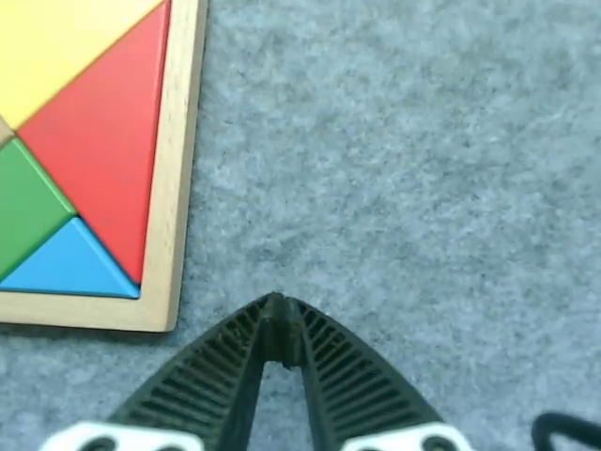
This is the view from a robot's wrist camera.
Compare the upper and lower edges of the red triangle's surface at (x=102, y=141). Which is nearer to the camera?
lower
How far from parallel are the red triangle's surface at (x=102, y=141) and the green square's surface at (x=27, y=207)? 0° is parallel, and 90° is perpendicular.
1°
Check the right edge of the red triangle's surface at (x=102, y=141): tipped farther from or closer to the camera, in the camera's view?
closer
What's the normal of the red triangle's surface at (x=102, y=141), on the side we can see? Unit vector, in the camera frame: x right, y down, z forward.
(-0.10, -0.14, -0.99)
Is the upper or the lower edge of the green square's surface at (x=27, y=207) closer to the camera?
lower
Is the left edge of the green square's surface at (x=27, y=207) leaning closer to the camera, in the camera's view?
no
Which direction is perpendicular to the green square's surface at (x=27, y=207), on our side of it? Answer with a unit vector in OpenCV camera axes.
(-0.11, -0.14, -0.98)
